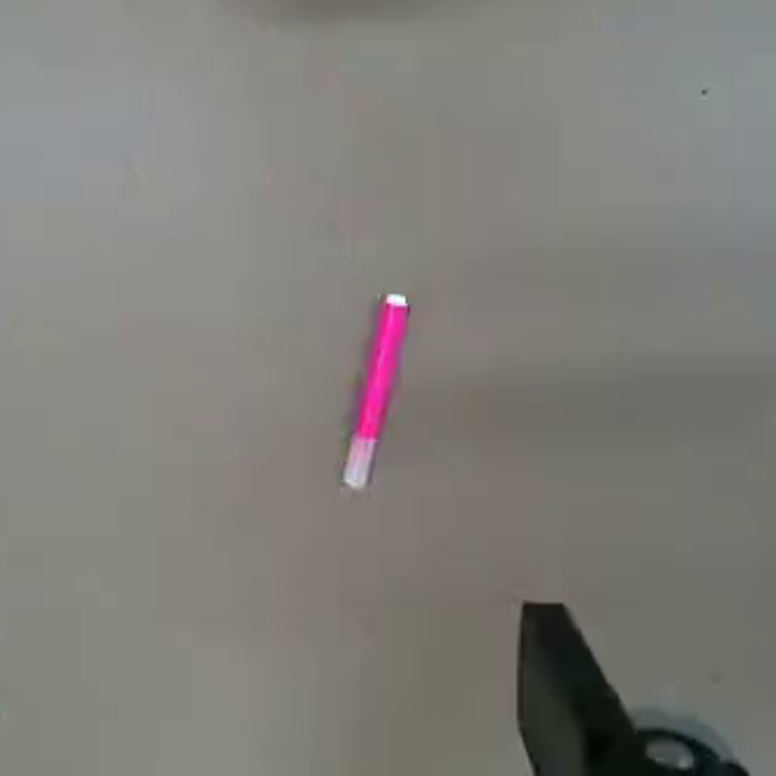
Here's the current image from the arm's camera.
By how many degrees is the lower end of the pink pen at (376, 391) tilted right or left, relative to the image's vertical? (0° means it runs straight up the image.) 13° left
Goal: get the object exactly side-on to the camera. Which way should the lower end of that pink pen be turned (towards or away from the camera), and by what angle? turn it 12° towards the camera
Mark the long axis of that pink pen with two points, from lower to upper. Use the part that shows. (354, 489) and (399, 294)
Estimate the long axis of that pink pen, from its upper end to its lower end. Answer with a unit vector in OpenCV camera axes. [-0.22, 0.96, 0.19]
